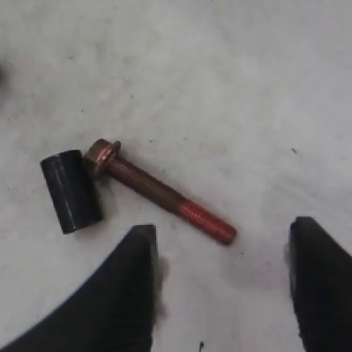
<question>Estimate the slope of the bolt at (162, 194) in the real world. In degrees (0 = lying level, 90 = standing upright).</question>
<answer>3 degrees</answer>
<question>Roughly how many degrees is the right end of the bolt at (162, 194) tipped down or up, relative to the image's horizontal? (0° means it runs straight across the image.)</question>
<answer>32 degrees down</answer>
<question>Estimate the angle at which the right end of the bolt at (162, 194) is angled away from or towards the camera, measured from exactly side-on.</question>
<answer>6 degrees towards the camera</answer>
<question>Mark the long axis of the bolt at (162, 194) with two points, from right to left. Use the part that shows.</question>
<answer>(234, 239) and (89, 150)</answer>
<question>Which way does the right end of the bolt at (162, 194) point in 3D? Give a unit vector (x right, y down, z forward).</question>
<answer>x=0.85, y=0.52, z=-0.09</answer>
